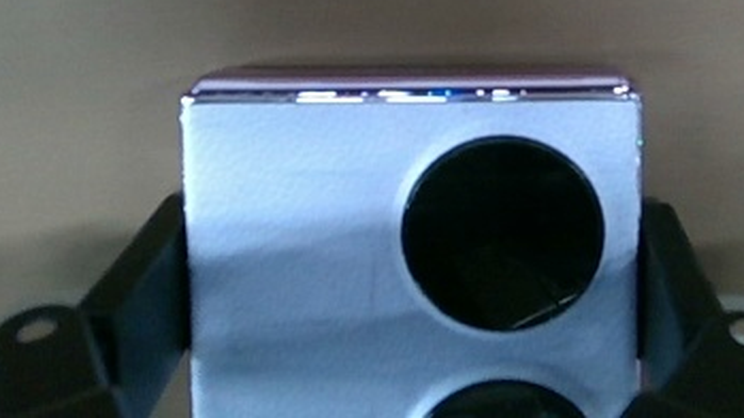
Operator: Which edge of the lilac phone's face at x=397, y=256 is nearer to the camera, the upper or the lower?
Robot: upper
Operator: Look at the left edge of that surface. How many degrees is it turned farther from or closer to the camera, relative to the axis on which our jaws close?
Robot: 2 deg farther
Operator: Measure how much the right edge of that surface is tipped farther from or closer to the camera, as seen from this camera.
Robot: 8 deg closer
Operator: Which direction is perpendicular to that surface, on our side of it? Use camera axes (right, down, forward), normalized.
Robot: x=-0.15, y=0.38, z=-0.91
